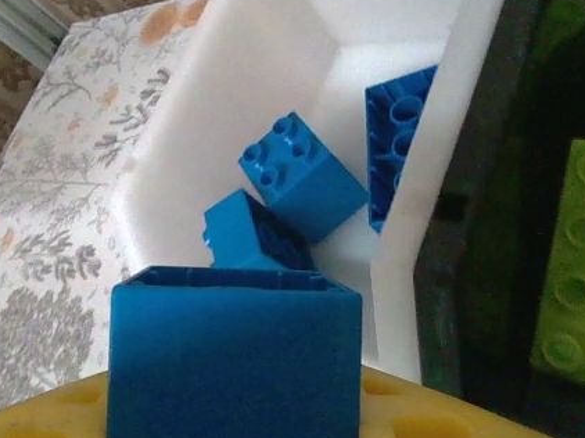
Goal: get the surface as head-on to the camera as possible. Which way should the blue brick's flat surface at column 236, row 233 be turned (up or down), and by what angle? Turn it 21° down.
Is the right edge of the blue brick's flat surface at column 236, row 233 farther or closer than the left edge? Closer.
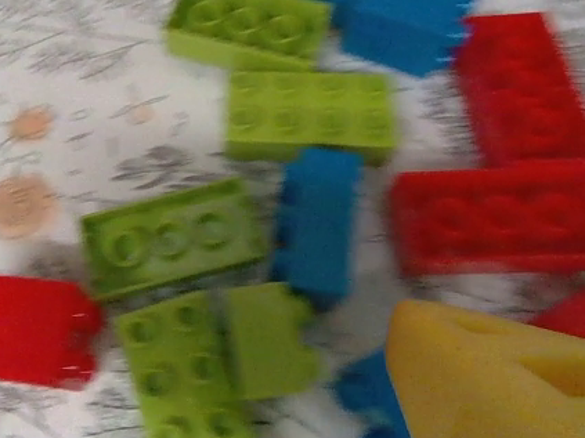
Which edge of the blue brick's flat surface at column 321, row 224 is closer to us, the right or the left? Left.
